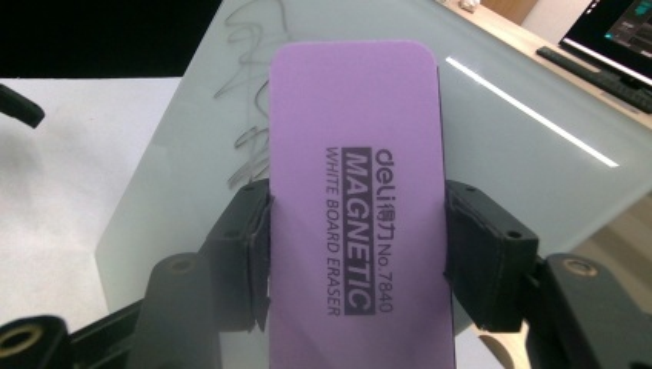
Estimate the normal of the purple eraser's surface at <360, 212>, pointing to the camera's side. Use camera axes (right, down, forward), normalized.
x=-0.06, y=-0.07, z=-1.00
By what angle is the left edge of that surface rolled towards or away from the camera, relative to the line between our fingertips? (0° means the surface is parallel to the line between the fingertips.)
4° away.
